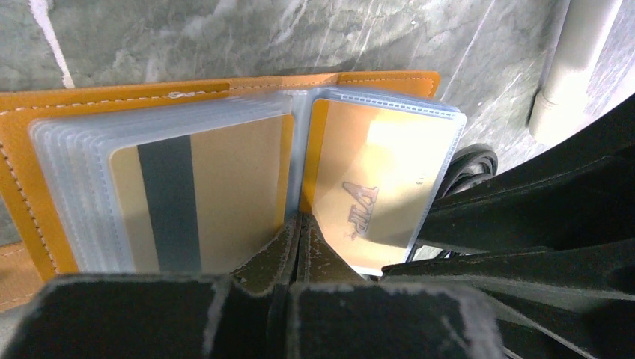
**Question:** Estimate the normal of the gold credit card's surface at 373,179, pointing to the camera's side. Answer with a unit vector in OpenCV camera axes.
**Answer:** x=-0.11, y=0.55, z=-0.83

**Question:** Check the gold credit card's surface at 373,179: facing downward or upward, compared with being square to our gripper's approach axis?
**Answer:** Up

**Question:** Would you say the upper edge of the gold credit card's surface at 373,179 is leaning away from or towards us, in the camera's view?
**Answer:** Towards

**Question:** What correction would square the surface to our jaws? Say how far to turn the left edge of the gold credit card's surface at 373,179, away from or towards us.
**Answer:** Turn it 6 degrees towards us

